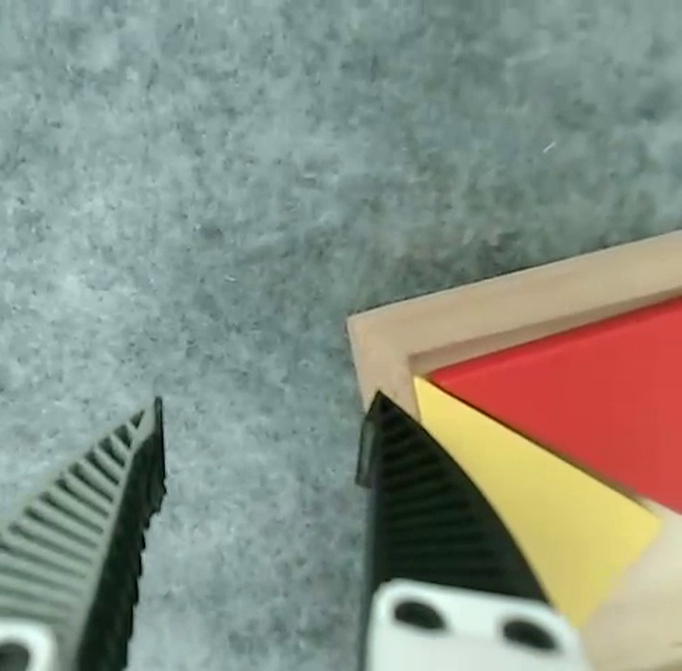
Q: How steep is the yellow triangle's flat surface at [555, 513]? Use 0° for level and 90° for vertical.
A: 2 deg
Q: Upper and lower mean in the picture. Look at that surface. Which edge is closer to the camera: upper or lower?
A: Upper
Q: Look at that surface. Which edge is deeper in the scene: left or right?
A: Right
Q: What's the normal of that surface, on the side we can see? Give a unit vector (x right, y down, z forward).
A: (0.22, 0.19, -0.96)
